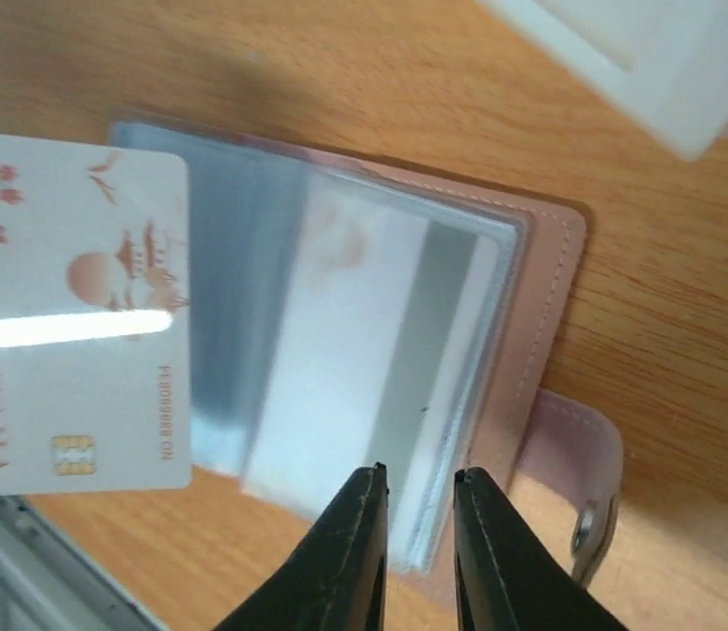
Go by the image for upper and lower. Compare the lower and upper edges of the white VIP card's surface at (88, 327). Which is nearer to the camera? the upper edge
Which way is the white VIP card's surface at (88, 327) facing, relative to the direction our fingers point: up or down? up
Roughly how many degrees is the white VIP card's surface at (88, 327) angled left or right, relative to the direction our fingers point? right by 13°
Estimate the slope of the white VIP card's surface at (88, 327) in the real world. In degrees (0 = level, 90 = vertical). 40°
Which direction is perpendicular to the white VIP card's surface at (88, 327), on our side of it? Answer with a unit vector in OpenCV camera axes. [0.12, 0.29, -0.95]
